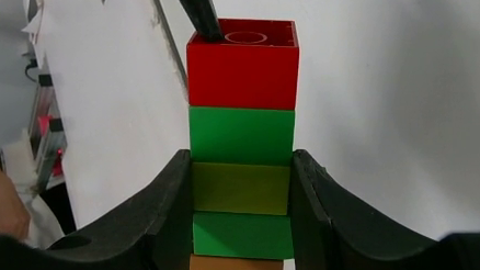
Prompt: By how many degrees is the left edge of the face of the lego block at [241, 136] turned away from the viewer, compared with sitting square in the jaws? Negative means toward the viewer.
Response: 3

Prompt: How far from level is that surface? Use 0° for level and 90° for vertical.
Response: 52°

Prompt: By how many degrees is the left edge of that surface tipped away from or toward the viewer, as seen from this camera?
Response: Away by 3°

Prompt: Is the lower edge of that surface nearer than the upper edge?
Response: No

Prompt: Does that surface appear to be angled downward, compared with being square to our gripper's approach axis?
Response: No

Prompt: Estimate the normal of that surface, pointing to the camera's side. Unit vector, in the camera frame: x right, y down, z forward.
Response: [-0.06, 0.48, -0.88]

